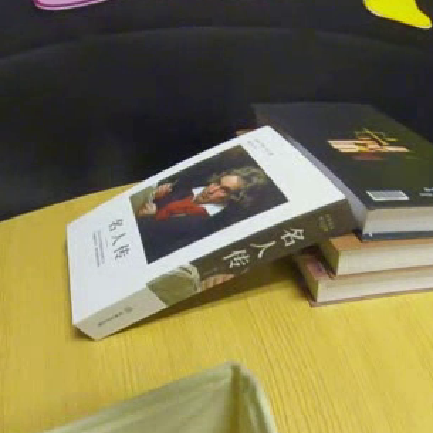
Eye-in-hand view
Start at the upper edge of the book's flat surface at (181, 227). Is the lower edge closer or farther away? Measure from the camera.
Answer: Closer.
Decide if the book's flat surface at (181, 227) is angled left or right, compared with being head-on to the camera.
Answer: Left.
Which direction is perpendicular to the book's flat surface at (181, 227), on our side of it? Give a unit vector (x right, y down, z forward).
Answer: x=-0.42, y=-0.67, z=-0.61
